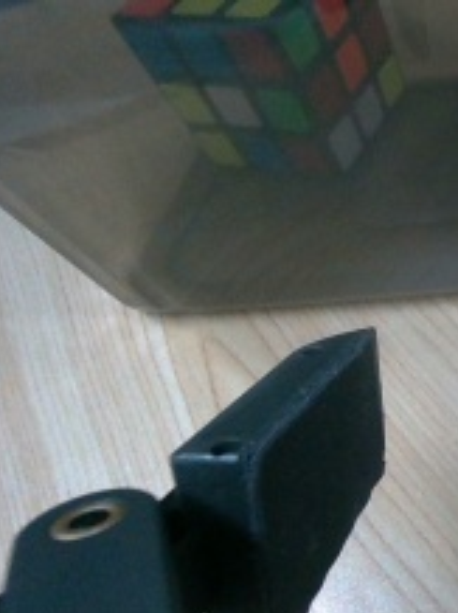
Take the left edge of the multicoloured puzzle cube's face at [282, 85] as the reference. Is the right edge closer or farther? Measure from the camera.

Closer

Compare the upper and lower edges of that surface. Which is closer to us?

Upper

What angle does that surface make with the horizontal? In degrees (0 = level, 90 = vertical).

84°

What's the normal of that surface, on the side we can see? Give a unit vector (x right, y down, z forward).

(-0.20, 0.82, -0.53)

